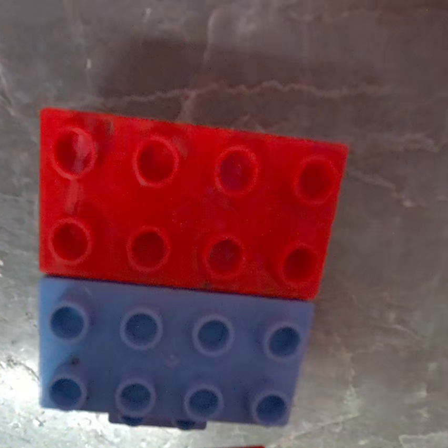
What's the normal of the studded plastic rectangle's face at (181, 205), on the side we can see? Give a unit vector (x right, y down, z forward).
[0.19, 0.11, -0.98]
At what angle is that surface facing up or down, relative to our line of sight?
3 degrees down
